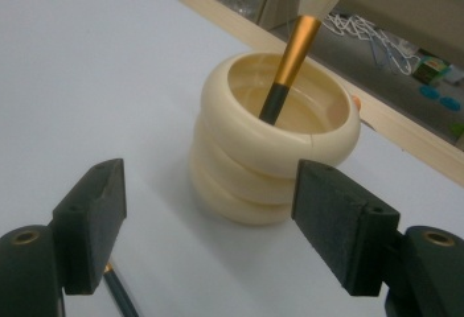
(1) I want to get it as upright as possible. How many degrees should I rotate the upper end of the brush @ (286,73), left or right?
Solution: Turn it right by 6°
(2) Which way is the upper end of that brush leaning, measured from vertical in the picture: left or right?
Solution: Right
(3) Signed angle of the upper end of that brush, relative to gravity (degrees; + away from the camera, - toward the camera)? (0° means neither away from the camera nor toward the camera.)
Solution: 38
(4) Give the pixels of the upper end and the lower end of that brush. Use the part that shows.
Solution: (310,16) and (266,122)
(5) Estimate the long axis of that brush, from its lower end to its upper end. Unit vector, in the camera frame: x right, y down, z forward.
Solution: [0.36, -0.91, -0.19]
